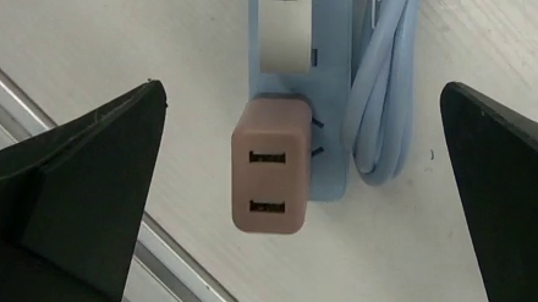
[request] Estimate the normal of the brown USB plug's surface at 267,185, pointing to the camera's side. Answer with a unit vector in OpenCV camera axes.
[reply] [-0.11, 0.33, -0.94]
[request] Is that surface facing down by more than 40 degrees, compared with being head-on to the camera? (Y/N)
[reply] N
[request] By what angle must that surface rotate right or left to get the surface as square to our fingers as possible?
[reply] turn it right by 2 degrees
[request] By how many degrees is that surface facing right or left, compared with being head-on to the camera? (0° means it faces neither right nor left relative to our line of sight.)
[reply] left by 7 degrees
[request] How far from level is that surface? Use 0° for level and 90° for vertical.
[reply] 2 degrees
